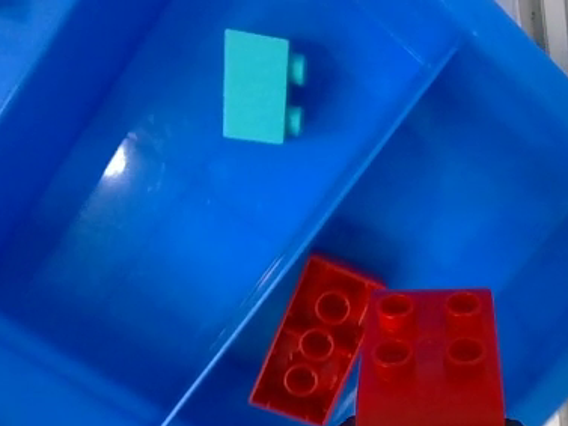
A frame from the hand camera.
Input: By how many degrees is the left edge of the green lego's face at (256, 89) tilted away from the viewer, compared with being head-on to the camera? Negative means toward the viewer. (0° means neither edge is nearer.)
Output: 7
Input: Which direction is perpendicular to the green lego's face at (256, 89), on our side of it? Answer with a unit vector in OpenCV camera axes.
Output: x=-0.09, y=0.14, z=-0.99
